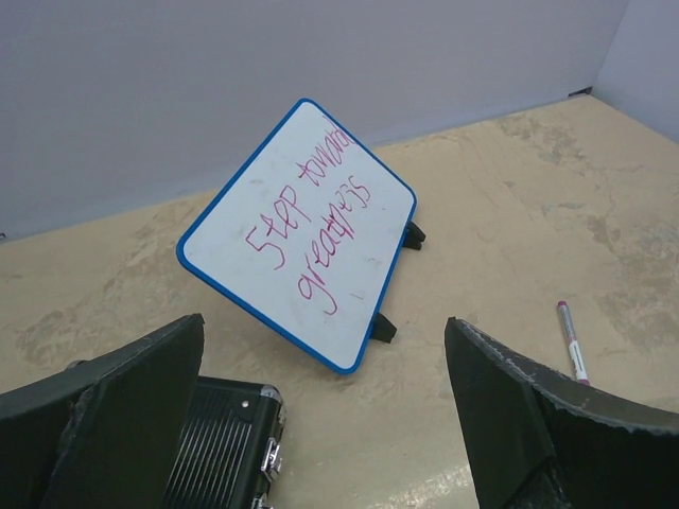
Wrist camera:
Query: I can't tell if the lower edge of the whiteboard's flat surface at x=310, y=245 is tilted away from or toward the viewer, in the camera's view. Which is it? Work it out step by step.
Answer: Normal (right, down, forward): x=0.56, y=-0.39, z=-0.73
Result: toward
